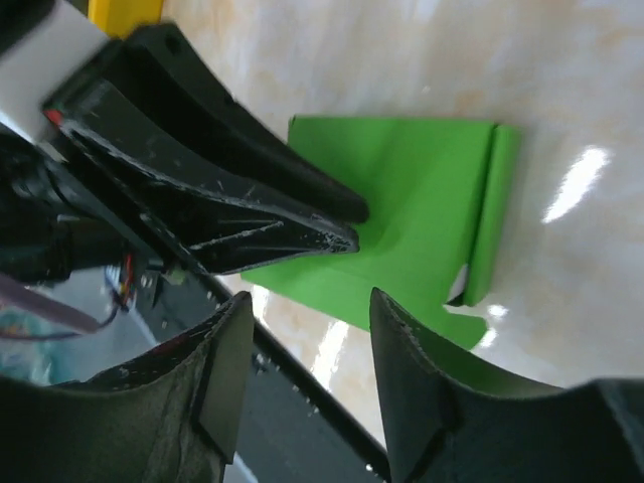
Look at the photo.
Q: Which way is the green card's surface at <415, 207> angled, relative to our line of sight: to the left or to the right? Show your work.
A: Normal (right, down, forward): x=-0.64, y=0.01, z=-0.77
Result: to the left
